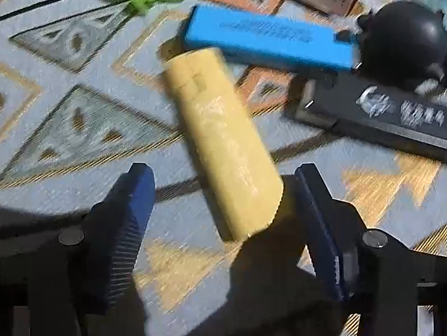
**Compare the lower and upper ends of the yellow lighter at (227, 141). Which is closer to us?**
Lower

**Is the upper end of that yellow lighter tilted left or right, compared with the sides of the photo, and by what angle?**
Left by 25 degrees

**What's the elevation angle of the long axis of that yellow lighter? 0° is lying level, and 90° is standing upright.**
5 degrees

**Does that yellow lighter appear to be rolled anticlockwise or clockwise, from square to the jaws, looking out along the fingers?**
Anticlockwise

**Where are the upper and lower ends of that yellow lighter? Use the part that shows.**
(186, 52) and (268, 229)

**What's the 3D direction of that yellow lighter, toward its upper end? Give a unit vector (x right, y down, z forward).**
(-0.40, -0.89, 0.21)

